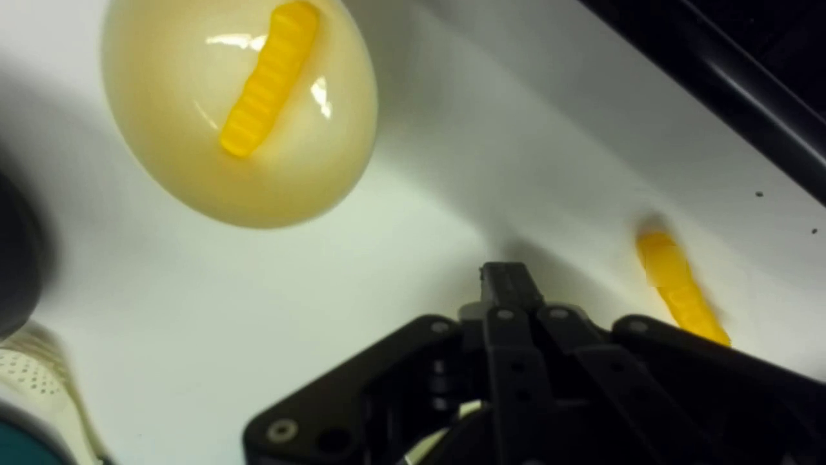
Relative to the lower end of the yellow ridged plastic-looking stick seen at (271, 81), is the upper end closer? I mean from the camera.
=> Yes.
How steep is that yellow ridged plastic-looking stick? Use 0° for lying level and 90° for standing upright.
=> 4 degrees.
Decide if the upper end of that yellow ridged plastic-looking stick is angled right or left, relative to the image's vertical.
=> Right.
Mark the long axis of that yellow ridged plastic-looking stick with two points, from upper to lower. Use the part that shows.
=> (309, 3) and (235, 156)
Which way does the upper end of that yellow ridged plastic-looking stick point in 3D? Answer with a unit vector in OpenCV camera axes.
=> x=0.54, y=-0.74, z=-0.40
